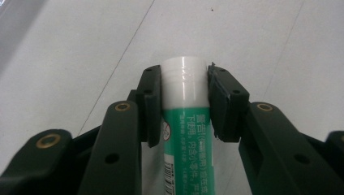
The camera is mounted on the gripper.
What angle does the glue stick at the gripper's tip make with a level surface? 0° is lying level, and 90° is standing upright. 5°
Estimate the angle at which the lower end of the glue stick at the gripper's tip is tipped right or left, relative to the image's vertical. right by 1°
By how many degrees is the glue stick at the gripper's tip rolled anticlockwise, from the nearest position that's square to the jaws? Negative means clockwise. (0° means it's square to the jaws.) 0
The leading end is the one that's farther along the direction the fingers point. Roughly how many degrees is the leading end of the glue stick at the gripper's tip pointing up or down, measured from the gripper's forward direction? up by 59°
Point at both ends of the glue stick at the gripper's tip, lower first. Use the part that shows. x=187, y=194 and x=185, y=56
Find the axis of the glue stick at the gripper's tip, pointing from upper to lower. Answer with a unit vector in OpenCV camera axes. (-0.01, 0.97, -0.23)
